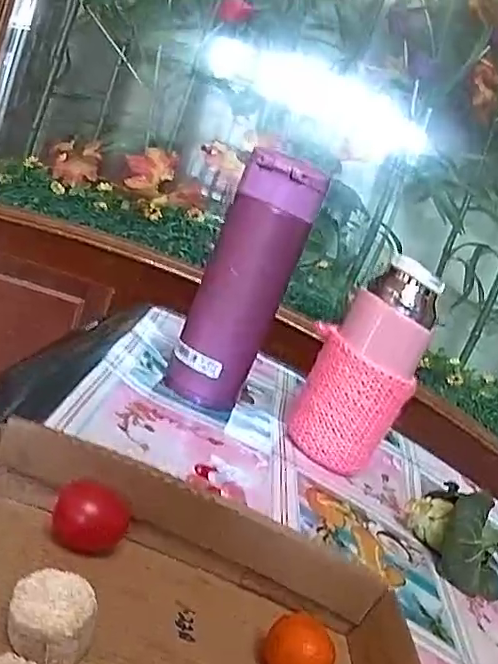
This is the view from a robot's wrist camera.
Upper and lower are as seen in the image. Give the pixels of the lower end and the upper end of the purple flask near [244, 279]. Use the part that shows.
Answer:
[195, 404] and [289, 155]
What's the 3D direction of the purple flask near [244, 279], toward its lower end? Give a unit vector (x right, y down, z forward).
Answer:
x=-0.39, y=0.90, z=0.16
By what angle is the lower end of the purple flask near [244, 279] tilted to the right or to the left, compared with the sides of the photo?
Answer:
to the left by 21°
